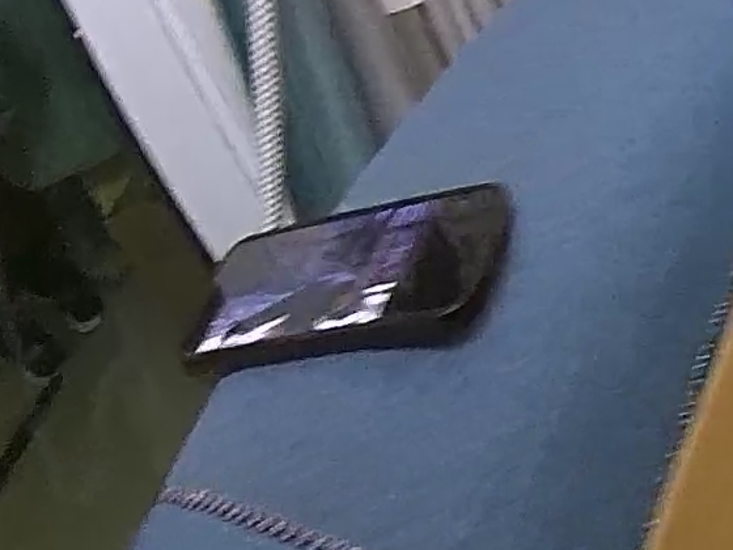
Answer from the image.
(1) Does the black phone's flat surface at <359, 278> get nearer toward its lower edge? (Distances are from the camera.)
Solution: yes
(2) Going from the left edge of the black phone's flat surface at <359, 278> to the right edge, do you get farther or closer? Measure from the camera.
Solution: closer
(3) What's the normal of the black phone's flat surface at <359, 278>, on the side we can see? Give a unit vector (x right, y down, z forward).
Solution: x=-0.45, y=-0.71, z=-0.54
